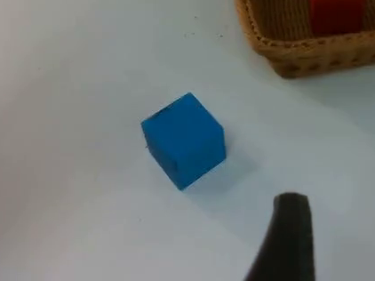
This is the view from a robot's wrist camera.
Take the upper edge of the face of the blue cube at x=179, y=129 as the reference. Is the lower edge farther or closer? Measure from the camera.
closer
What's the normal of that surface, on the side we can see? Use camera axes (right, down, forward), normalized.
(-0.11, -0.54, -0.83)
